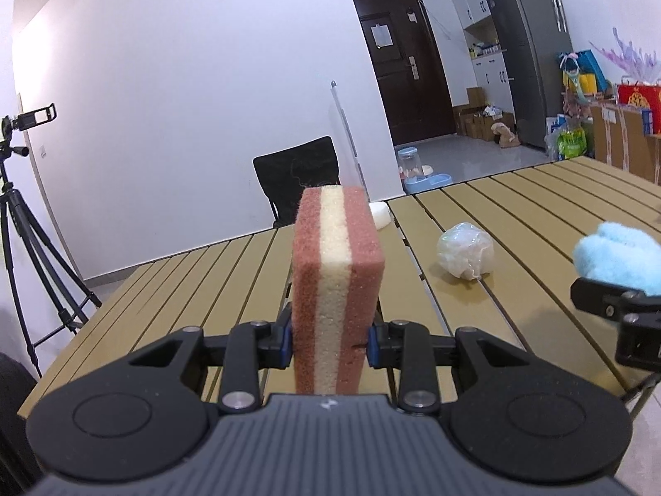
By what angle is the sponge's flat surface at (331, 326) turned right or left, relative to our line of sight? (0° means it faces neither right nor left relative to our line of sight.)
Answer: 1° right
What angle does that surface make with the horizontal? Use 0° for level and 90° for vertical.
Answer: 85°
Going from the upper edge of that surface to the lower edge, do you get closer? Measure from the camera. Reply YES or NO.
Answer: NO
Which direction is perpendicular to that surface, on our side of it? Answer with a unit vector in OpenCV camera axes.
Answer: (0.01, 0.51, -0.86)
